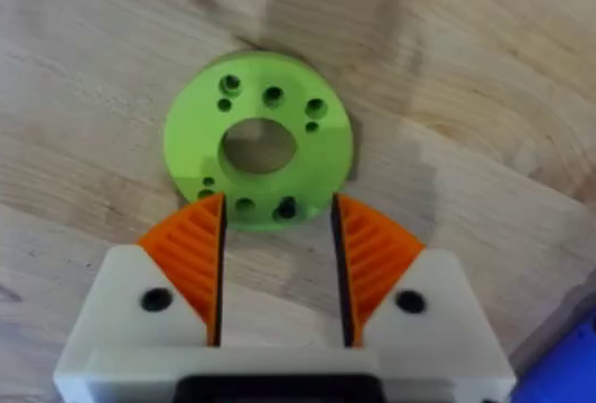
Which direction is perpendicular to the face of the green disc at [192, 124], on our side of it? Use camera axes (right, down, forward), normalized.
[0.05, 0.51, -0.86]
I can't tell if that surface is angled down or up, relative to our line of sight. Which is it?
down
